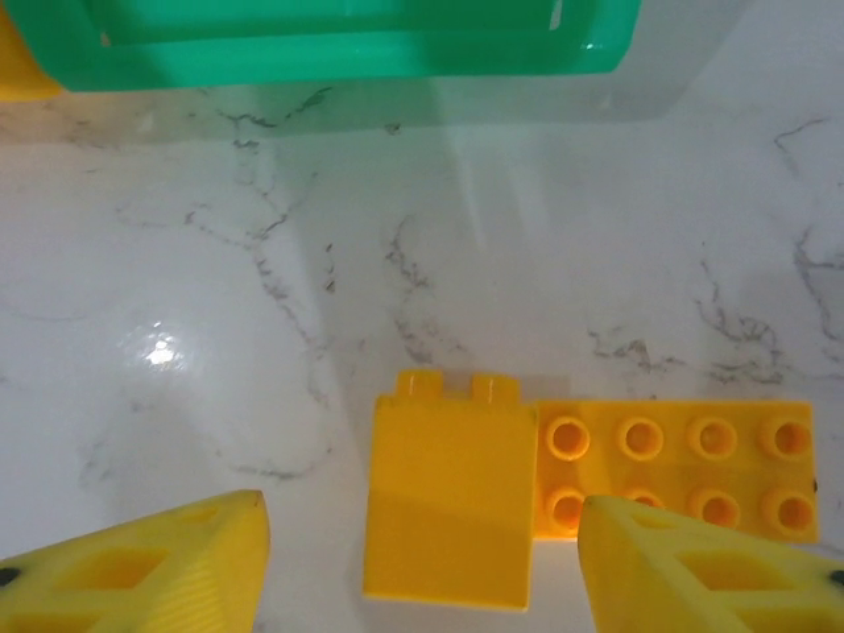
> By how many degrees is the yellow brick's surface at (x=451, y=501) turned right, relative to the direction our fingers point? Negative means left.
-3
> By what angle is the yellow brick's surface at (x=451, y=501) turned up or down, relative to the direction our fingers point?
Up by 29°
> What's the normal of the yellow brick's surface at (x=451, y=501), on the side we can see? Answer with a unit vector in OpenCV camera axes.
x=-0.06, y=-0.08, z=-1.00
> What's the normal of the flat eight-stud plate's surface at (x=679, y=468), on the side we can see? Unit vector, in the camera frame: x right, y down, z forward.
x=-0.05, y=-0.13, z=-0.99
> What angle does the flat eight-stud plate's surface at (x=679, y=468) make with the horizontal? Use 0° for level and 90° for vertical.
4°
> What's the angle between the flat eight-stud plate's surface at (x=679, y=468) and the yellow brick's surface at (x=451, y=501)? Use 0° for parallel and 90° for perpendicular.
3°
